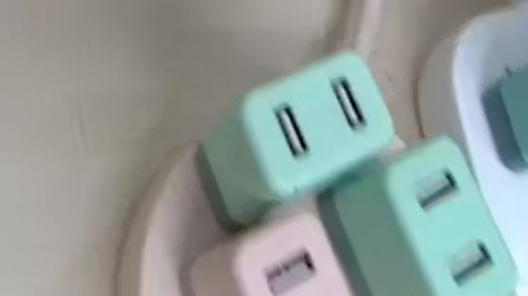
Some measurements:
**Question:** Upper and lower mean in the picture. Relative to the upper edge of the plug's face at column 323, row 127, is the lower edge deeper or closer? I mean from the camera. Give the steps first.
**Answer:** Normal (right, down, forward): [0.32, -0.24, -0.92]
Result: closer

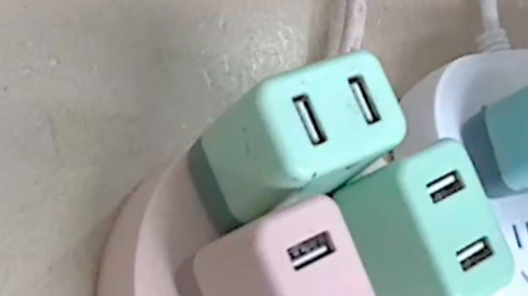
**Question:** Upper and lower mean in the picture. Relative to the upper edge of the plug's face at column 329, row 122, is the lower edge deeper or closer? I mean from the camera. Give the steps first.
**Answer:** Normal (right, down, forward): [0.45, -0.35, -0.82]
Result: closer

